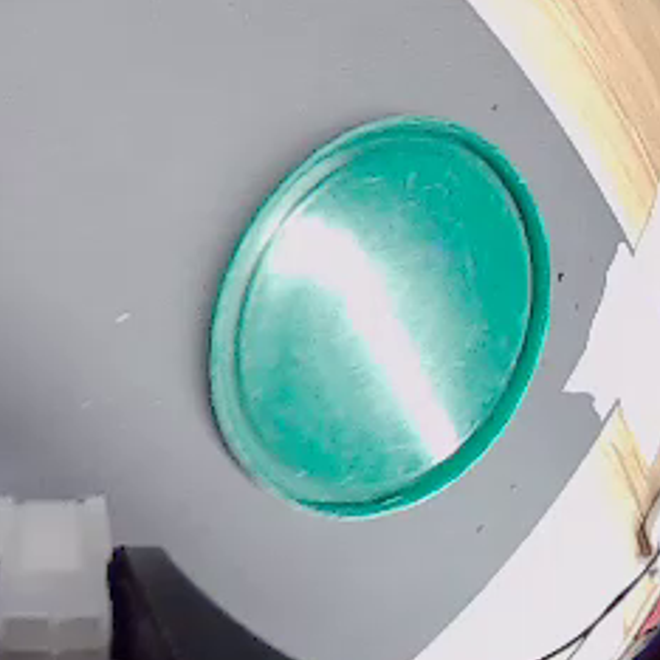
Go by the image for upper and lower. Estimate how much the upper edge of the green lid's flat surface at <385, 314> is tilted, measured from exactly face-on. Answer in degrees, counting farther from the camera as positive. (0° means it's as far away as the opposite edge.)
-6
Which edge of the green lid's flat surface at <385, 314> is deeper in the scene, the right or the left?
The right edge.
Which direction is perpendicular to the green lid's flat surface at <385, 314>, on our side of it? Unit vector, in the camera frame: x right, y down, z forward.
(0.36, 0.12, -0.92)
